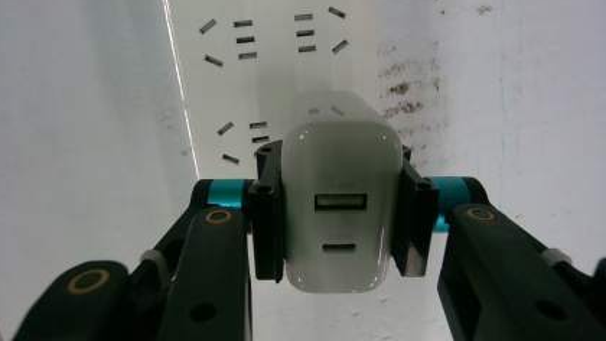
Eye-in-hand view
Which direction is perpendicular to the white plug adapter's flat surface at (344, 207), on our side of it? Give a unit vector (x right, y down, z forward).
[0.04, 0.33, -0.94]
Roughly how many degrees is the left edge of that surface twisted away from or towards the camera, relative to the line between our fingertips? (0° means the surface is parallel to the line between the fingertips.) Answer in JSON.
{"direction": "towards", "degrees": 1}
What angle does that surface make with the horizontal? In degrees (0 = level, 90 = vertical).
8°.
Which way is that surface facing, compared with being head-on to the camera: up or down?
Down.
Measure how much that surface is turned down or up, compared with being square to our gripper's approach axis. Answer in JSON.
{"direction": "down", "degrees": 2}
